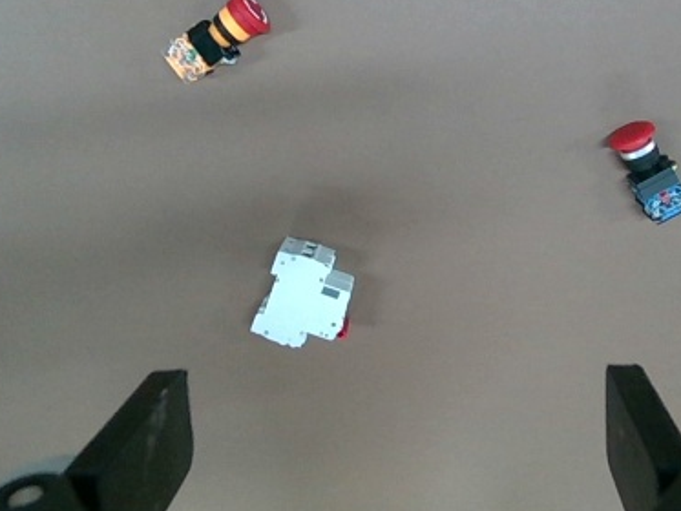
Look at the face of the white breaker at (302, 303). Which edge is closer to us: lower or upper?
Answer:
Upper
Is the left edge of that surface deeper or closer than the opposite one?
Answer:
Deeper
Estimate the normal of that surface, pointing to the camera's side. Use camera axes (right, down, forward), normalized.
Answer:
[-0.11, 0.33, -0.94]
